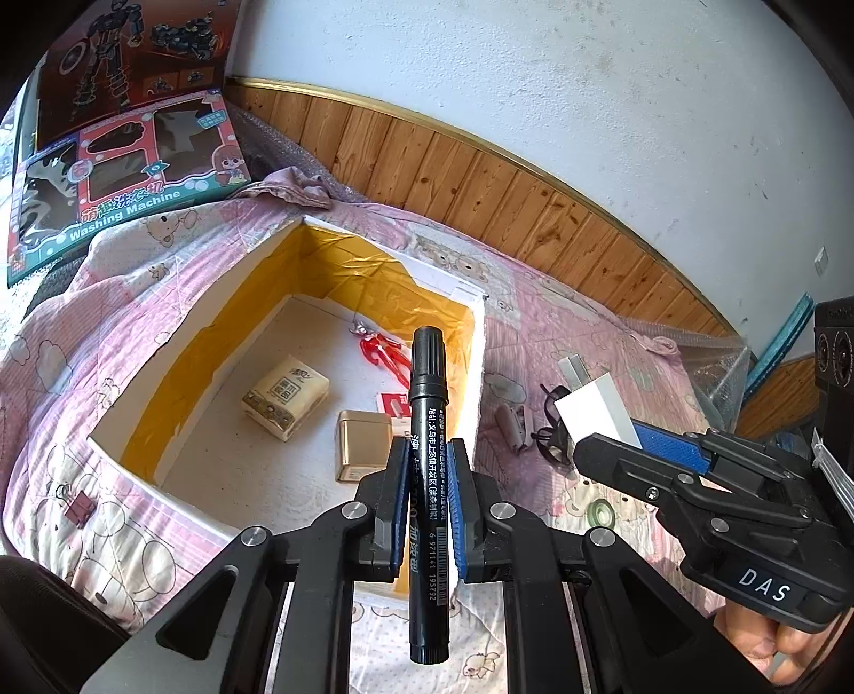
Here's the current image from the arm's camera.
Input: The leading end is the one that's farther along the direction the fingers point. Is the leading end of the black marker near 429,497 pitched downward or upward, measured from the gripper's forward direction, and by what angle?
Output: Upward by 44°.
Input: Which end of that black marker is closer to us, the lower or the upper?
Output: The lower end.
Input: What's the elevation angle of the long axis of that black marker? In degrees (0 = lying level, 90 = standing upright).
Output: 11°.
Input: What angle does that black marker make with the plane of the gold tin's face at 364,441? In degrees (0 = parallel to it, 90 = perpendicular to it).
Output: 6°.
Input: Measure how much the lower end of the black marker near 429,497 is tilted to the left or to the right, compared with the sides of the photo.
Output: 0°.
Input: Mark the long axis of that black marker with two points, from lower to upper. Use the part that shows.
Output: 428,664 and 430,326
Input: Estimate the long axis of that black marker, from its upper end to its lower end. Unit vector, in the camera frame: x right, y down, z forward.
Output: [-0.01, 0.84, -0.55]
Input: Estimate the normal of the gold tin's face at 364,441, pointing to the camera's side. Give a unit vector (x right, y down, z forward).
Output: [0.39, -0.59, -0.71]
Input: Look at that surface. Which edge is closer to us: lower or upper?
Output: The lower edge.
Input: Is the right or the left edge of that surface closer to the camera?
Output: The left edge.
